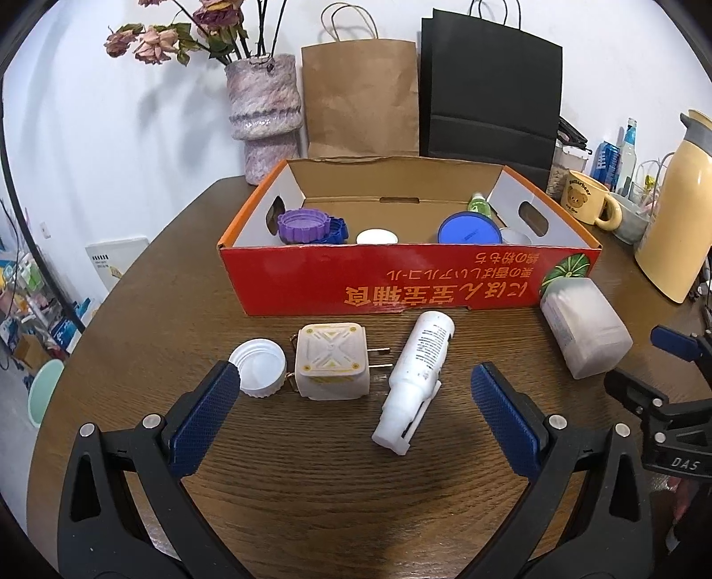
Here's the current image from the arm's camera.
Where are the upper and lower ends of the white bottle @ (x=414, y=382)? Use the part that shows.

(x=439, y=312) and (x=385, y=449)

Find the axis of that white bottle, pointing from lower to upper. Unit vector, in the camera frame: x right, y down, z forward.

(0.42, -0.72, 0.55)

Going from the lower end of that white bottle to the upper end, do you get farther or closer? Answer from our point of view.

Farther

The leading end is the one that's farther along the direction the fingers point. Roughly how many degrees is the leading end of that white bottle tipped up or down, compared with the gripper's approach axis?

Up by 36 degrees

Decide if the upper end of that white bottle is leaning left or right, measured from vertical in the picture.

Right

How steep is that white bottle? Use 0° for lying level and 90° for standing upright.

9 degrees

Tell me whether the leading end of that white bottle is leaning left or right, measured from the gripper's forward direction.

Right

